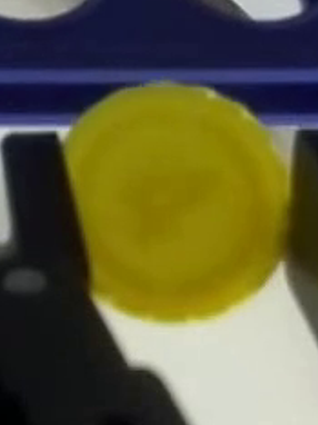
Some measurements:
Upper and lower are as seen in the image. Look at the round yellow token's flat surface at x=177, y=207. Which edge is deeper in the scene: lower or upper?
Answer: upper
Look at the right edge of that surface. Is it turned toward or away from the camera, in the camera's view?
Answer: away
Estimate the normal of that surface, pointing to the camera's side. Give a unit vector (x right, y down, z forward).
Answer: (0.22, -0.24, -0.95)
